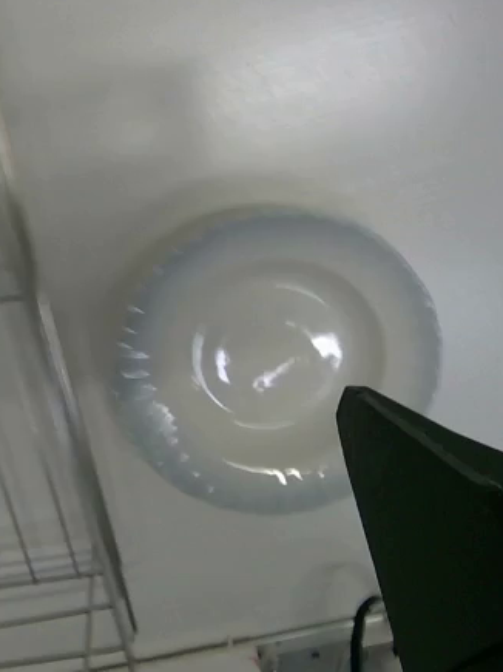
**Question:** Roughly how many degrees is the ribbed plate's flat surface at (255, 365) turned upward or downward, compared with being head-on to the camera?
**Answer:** 23 degrees downward

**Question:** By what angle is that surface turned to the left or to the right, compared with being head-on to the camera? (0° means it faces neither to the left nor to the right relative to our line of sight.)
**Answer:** 7 degrees to the right

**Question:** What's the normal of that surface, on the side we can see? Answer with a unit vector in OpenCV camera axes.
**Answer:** [0.11, 0.34, -0.93]

